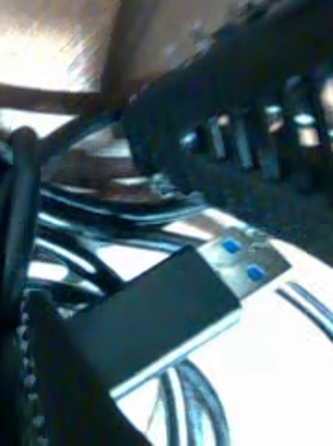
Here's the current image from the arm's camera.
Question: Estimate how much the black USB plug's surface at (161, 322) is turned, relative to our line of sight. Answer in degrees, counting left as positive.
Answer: -10

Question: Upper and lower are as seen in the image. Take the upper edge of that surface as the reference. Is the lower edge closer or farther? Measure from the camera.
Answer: closer

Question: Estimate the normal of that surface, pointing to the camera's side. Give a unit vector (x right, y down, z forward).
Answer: [0.17, -0.37, -0.91]

